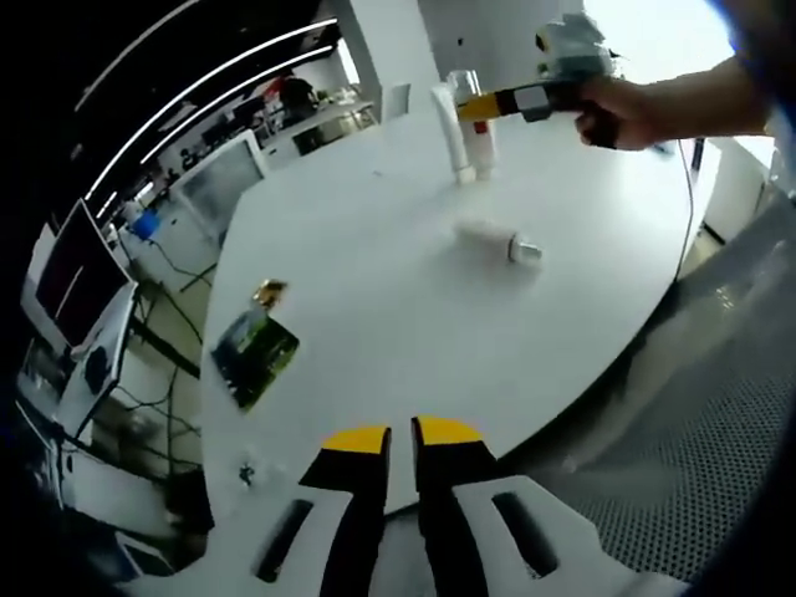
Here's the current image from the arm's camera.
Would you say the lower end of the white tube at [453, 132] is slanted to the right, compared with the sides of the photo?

Yes.

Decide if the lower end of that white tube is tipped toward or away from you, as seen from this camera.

Away.

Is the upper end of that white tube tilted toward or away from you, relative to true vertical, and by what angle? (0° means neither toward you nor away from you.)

Away by 2°.

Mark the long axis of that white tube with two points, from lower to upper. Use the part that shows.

[465, 183] and [438, 83]

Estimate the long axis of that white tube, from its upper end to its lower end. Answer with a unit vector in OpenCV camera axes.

[0.32, 0.64, 0.70]

